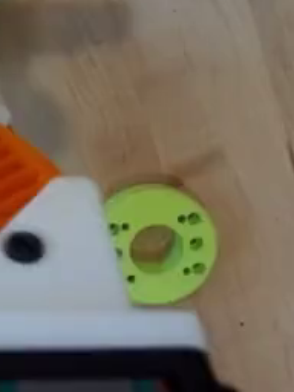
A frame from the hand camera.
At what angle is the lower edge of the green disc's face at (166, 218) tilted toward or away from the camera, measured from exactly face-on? away from the camera by 19°
